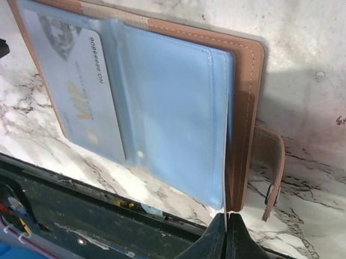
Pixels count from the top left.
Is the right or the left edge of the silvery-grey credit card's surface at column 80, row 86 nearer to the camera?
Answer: the right edge
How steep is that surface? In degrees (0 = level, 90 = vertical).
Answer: 2 degrees
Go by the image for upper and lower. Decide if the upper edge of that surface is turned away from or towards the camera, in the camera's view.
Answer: towards the camera
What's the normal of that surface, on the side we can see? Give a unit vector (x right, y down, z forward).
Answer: [-0.59, 0.48, -0.65]
